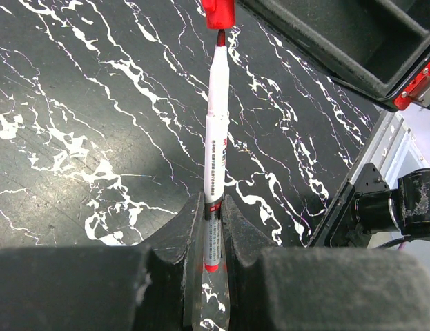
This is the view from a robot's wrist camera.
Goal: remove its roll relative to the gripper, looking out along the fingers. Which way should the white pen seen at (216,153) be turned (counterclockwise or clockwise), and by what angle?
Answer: Turn it CCW by 2°.
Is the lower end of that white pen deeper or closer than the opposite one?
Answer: Deeper.
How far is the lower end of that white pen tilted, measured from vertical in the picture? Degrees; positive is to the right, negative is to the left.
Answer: -2
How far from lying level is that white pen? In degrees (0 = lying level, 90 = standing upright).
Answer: 37°.
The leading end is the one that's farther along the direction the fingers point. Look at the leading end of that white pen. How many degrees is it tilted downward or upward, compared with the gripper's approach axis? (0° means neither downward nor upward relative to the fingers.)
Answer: Up by 67°.
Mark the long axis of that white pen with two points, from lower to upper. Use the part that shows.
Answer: (211,271) and (220,29)
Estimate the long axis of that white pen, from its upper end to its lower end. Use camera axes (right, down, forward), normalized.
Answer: x=-0.03, y=0.89, z=0.45
